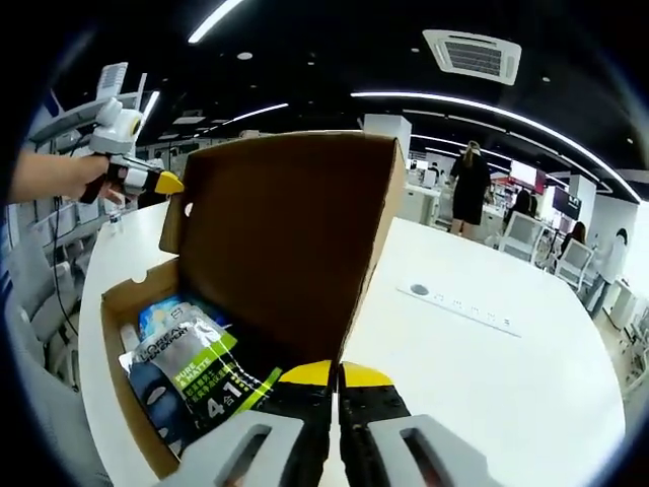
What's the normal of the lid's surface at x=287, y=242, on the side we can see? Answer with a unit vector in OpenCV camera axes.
(-0.51, -0.04, -0.86)
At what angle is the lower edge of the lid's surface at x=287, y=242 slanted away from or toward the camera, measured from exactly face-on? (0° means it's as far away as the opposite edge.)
3° toward.
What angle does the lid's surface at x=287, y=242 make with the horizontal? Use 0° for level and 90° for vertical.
71°.
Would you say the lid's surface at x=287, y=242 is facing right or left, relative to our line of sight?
Left.
